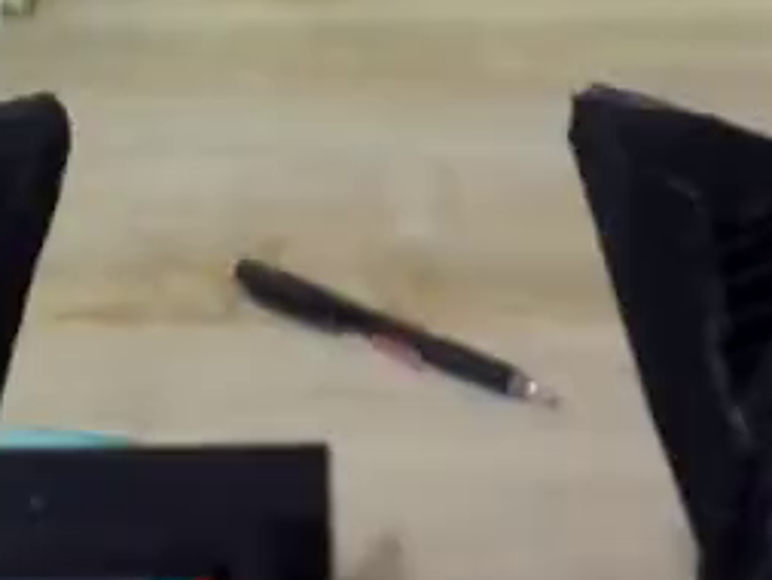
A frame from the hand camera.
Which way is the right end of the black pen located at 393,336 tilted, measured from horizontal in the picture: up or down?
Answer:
Down
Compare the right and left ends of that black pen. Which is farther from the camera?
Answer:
The left end
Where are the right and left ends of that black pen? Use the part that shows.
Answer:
560,401 and 233,274
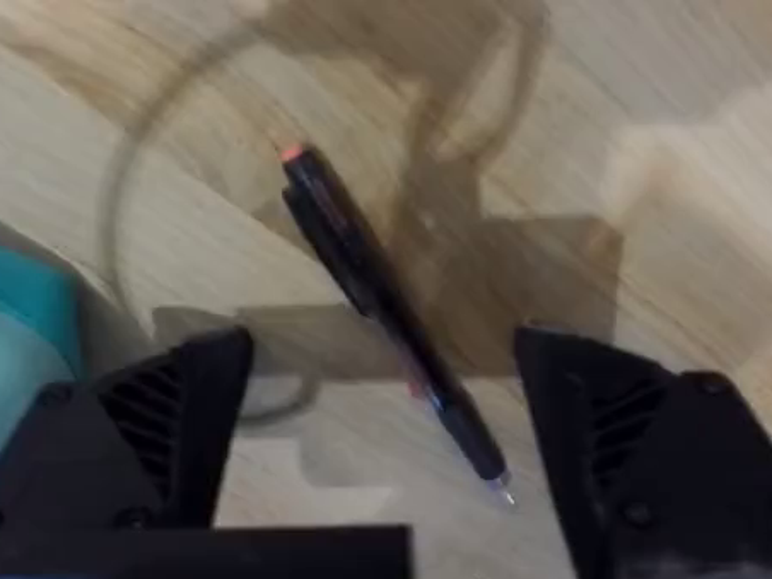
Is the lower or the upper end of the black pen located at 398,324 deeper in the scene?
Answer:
The lower end
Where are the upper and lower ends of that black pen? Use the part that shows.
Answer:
283,153 and 516,500
